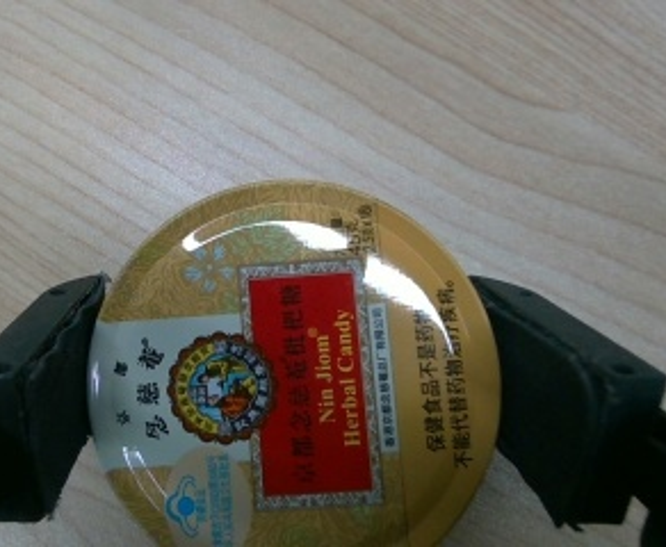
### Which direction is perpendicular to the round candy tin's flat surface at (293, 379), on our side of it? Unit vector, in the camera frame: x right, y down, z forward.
[0.14, -0.12, -0.98]

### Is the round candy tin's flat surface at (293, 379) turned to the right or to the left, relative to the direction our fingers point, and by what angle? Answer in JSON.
{"direction": "left", "degrees": 3}

